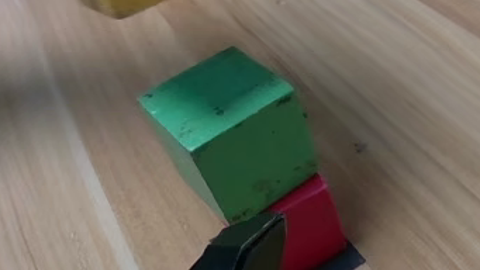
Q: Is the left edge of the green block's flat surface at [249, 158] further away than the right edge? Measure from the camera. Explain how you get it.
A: Normal (right, down, forward): (0.45, 0.43, -0.78)
Result: no
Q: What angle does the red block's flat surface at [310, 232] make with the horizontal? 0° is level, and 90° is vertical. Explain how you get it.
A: Normal (right, down, forward): (0.34, 0.44, -0.83)
Up: (-0.30, -0.73, -0.61)
Result: 85°
